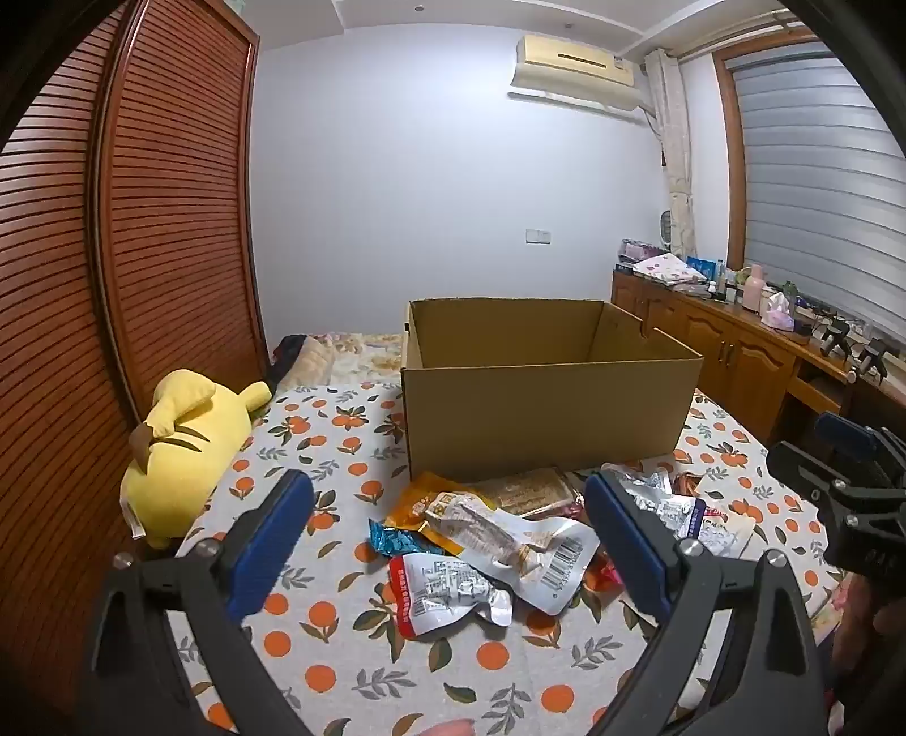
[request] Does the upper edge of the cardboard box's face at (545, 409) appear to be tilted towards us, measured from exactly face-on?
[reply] yes
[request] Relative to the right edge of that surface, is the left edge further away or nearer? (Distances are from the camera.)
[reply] nearer
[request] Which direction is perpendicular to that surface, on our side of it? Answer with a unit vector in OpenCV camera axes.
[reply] (0.09, 0.45, -0.89)
